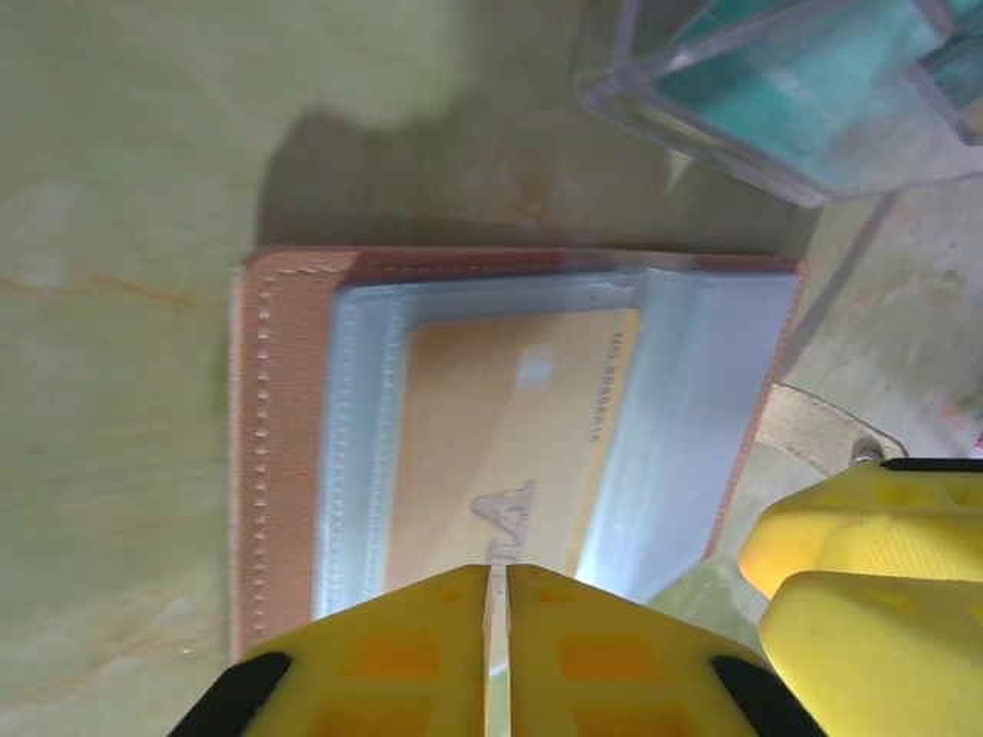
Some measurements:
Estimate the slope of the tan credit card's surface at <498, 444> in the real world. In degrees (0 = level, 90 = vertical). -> 1°
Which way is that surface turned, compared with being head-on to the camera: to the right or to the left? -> right
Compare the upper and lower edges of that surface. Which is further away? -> lower
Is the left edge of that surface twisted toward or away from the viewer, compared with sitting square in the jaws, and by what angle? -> 39° toward
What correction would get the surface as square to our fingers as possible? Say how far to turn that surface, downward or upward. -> turn it 1° down
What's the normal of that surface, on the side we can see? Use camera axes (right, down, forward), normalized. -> x=0.62, y=0.38, z=-0.69
